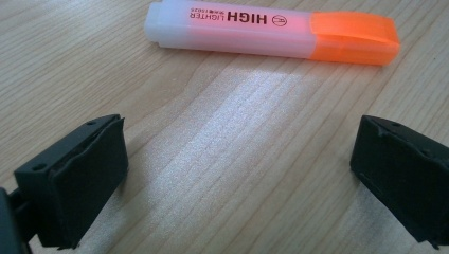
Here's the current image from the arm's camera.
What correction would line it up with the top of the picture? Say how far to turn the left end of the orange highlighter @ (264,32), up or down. turn it 4 deg down
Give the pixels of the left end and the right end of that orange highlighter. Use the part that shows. (144,24) and (401,42)
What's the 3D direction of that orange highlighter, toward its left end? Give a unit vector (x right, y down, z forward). x=-1.00, y=-0.07, z=0.00
